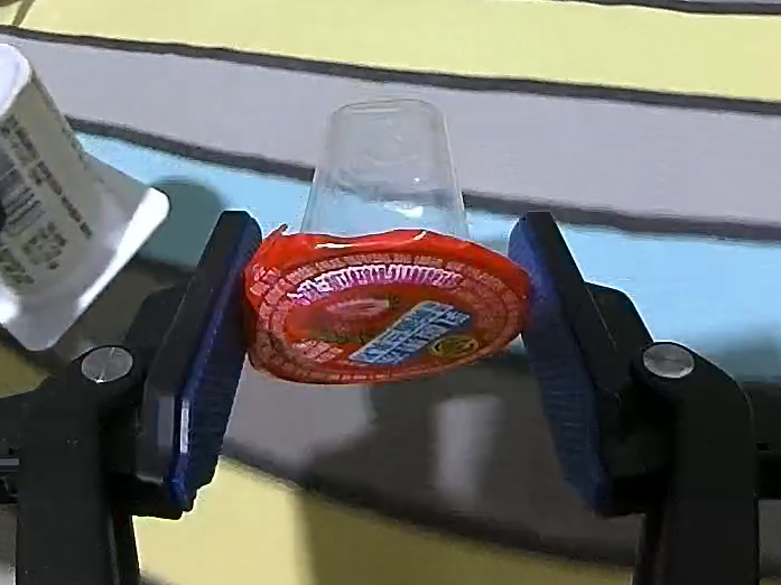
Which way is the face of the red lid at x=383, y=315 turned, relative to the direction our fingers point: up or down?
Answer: down
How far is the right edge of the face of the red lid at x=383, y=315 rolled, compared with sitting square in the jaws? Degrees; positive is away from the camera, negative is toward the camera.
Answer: 6
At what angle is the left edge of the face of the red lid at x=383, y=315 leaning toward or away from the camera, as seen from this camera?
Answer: toward by 10 degrees
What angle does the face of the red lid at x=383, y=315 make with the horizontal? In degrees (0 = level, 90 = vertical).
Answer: 71 degrees
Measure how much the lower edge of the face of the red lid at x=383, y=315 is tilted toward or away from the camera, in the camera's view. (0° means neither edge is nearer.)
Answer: away by 45 degrees
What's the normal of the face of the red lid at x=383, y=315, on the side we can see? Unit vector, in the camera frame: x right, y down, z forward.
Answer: x=0.13, y=0.68, z=-0.72
